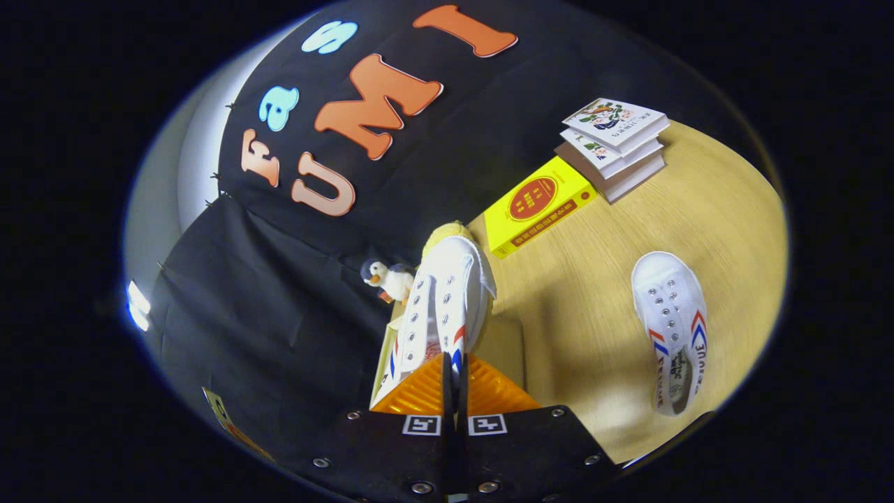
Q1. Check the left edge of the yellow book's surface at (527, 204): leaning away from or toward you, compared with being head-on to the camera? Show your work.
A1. Normal (right, down, forward): (-0.78, -0.49, -0.40)
Result: Away from me.

